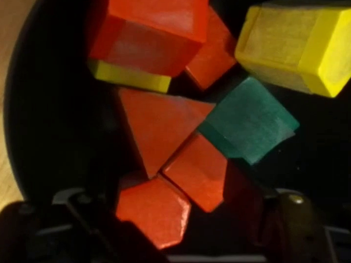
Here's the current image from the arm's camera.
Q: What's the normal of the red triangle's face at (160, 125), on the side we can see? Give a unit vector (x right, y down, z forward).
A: x=0.31, y=0.13, z=-0.94
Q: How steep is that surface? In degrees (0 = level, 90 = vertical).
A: 14°
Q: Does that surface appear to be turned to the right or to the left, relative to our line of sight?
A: To the right
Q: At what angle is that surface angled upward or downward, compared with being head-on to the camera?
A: Downward by 7°
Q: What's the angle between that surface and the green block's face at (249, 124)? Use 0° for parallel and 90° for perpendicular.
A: 15°
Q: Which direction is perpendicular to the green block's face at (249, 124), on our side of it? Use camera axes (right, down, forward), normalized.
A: x=0.15, y=0.33, z=-0.93
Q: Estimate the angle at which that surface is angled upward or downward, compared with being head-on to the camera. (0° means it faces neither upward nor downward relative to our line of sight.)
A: Downward by 20°
